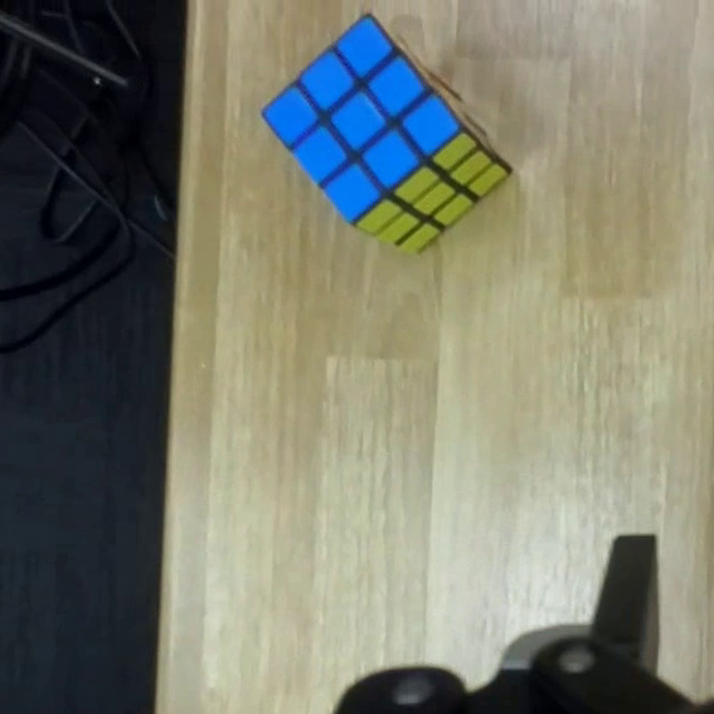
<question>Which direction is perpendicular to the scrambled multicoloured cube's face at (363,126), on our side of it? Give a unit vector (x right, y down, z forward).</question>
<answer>x=-0.49, y=0.00, z=-0.87</answer>
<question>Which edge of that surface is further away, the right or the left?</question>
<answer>the left edge</answer>
